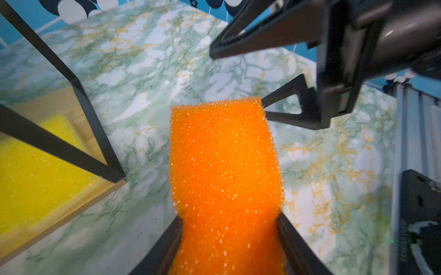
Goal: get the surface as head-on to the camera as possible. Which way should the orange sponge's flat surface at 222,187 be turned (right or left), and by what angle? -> Turn it right by 1°.
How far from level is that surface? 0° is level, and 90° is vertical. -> 3°.
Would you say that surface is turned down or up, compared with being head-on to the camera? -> Up.
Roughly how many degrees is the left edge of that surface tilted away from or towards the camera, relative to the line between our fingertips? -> Towards the camera by 2°.
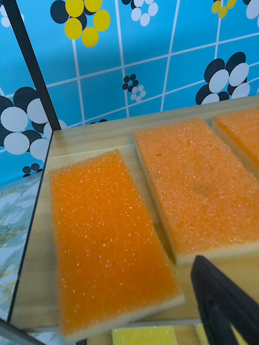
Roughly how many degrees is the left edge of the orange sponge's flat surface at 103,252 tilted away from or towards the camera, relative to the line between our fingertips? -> Away from the camera by 12°.
